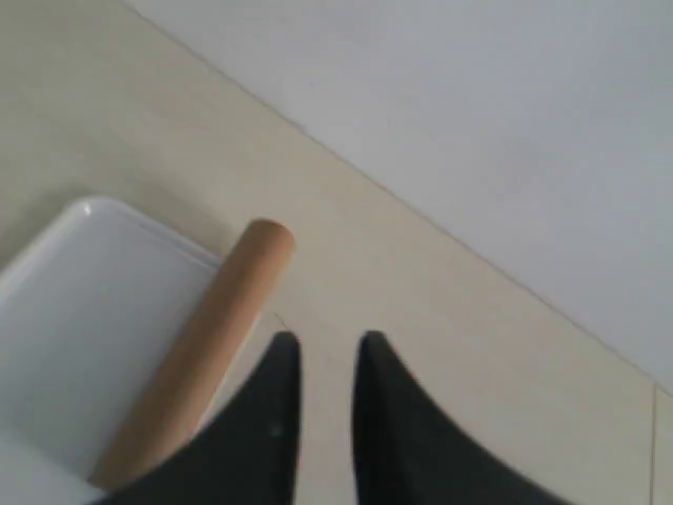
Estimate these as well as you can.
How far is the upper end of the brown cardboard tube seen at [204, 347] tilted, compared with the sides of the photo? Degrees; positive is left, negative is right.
-30

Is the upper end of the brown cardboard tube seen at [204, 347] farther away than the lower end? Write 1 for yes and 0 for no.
1

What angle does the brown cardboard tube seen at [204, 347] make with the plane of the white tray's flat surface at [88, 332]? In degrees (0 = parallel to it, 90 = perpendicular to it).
4 deg

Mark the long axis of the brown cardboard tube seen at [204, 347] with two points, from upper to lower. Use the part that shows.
[277, 223] and [117, 497]

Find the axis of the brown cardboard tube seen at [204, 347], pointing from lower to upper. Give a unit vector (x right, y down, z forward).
x=0.35, y=-0.75, z=0.56

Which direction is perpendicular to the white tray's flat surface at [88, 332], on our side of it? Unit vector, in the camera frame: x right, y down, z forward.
x=0.42, y=-0.47, z=-0.78

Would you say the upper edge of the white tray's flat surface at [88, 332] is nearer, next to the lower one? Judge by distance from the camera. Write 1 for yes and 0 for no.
0

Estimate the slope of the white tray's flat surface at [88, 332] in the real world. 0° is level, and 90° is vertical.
1 deg

